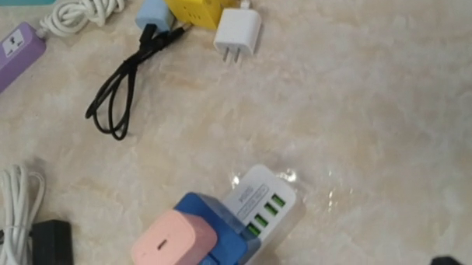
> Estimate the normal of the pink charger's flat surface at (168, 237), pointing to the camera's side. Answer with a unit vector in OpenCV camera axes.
x=-0.29, y=-0.29, z=-0.91
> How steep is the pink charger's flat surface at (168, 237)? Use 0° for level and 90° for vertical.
2 deg
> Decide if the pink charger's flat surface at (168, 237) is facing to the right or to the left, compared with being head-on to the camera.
left
